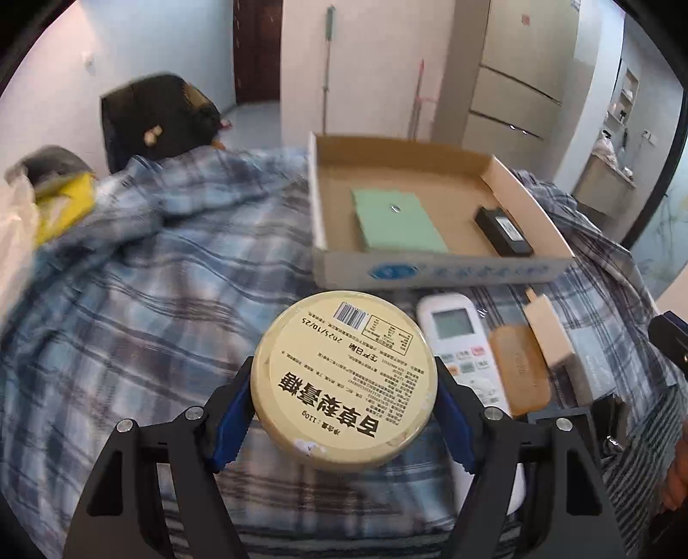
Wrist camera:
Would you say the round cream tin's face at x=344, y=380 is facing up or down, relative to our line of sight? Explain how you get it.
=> Normal (right, down, forward): x=0.12, y=-0.61, z=-0.78
Result: up
